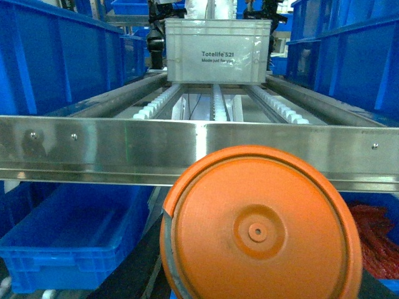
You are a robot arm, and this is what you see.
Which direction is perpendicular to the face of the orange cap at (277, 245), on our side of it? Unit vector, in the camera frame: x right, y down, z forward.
[-0.01, -0.16, -0.99]
